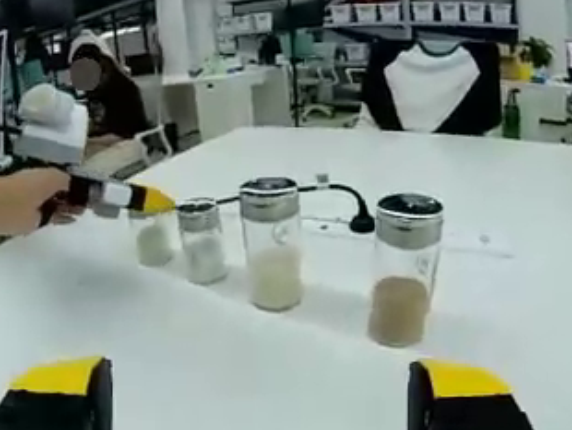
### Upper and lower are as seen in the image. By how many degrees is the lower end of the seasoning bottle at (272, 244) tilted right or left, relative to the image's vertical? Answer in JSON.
{"direction": "right", "degrees": 6}

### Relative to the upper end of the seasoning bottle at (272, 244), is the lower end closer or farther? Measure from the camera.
Farther.

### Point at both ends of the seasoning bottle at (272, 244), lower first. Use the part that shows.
(279, 311) and (265, 177)

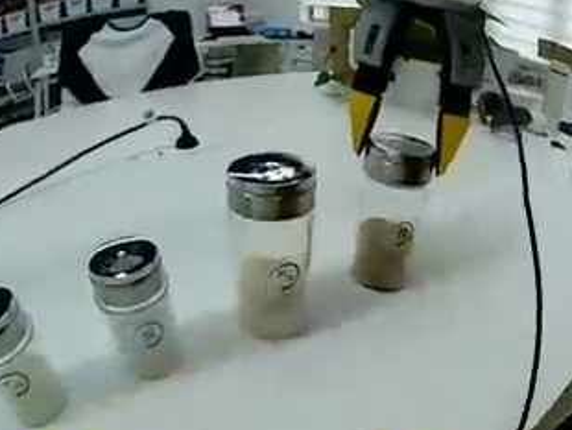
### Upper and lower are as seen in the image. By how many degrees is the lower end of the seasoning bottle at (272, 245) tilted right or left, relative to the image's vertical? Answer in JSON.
{"direction": "right", "degrees": 2}

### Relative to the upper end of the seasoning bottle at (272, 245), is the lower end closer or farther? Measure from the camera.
Farther.

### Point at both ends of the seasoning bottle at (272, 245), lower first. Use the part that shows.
(274, 338) and (268, 152)

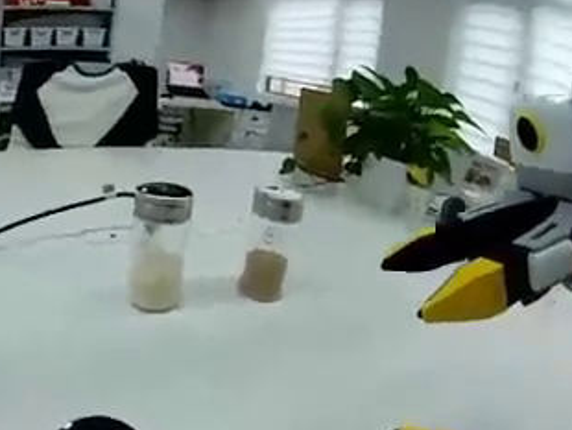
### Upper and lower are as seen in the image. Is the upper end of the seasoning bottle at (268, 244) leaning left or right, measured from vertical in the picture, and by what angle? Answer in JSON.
{"direction": "right", "degrees": 10}

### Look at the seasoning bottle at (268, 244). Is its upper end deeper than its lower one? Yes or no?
No.

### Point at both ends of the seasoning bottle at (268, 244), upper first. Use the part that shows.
(278, 187) and (257, 300)

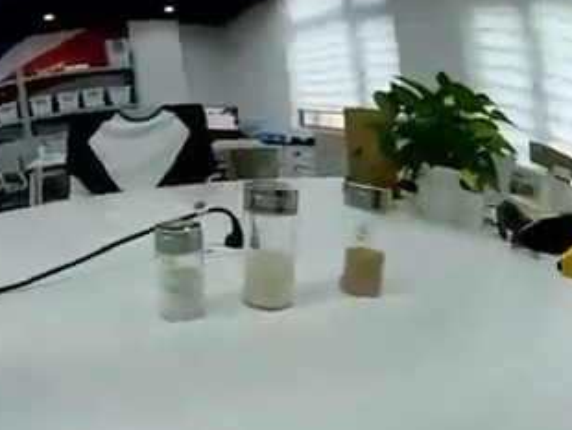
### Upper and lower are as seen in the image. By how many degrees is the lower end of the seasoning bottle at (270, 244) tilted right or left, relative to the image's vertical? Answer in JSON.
{"direction": "none", "degrees": 0}

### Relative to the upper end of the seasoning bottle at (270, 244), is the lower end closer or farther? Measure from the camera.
Farther.

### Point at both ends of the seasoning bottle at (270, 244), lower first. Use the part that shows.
(268, 309) and (269, 179)

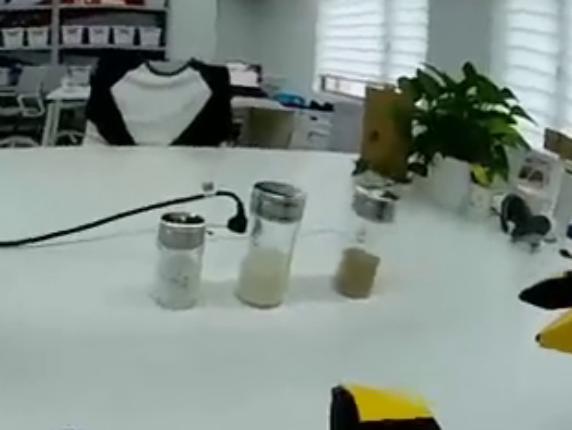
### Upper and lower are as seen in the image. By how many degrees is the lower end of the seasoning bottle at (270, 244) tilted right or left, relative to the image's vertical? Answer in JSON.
{"direction": "left", "degrees": 11}

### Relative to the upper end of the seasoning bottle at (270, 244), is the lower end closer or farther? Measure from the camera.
Farther.

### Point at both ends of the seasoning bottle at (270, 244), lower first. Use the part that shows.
(257, 306) and (281, 182)

